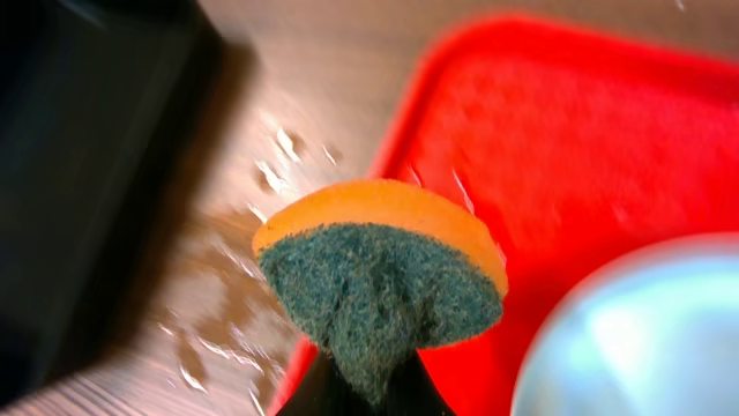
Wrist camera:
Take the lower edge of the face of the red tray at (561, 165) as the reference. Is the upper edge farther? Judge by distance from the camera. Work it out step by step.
Normal (right, down, forward): x=-0.21, y=-0.18, z=-0.96
Result: yes
